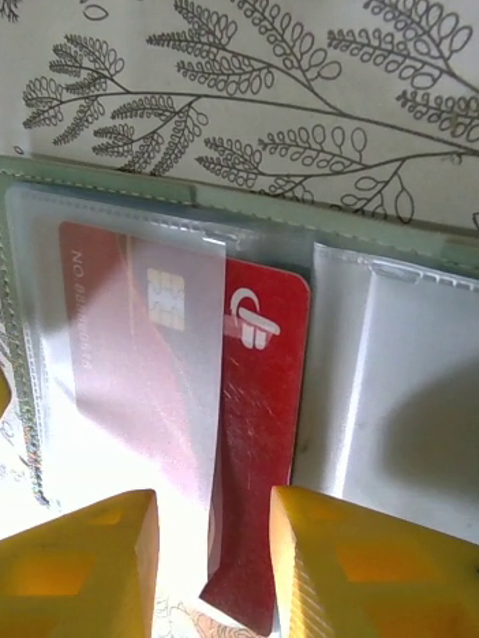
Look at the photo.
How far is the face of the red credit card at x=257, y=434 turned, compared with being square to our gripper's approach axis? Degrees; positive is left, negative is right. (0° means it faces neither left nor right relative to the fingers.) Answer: 35
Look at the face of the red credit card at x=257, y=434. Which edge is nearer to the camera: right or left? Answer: Right
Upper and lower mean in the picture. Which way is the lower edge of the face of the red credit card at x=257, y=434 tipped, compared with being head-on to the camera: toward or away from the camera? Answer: Away
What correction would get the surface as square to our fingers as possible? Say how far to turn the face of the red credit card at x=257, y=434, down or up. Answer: Turn it 3° down
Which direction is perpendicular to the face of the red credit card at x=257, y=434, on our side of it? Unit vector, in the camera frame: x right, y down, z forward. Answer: (-0.52, 0.33, -0.78)
